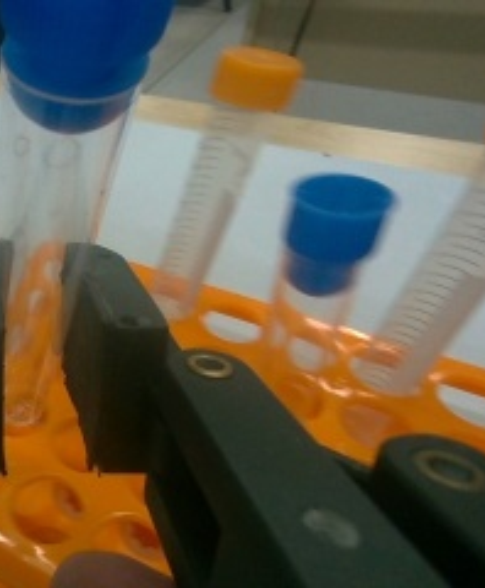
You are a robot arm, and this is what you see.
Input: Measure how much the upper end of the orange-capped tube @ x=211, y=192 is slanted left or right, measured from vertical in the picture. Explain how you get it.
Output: Ends: upper x=266, y=50; lower x=163, y=317
Result: 21 degrees right
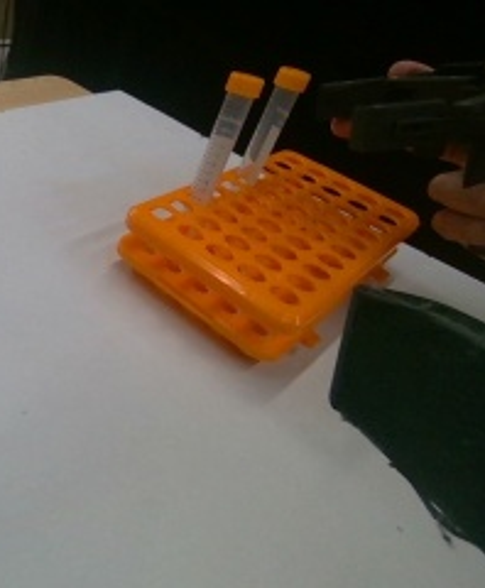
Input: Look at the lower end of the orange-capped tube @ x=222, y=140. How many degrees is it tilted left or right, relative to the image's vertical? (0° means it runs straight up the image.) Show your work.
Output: Ends: lower x=197, y=200; upper x=249, y=74
Result: 22 degrees left
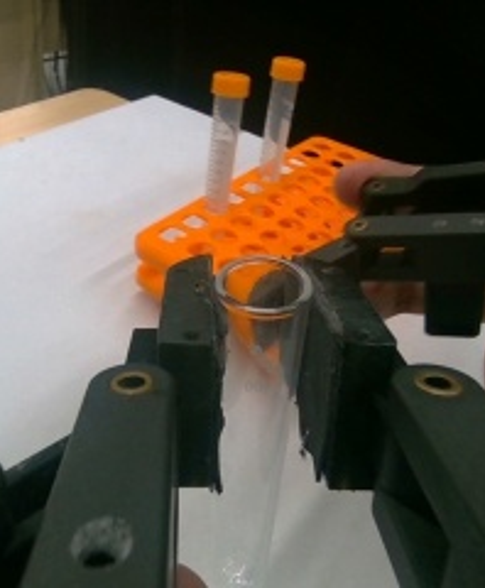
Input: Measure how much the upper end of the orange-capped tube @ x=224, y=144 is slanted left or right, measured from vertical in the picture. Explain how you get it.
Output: Ends: upper x=233, y=71; lower x=215, y=212
Result: 7 degrees right
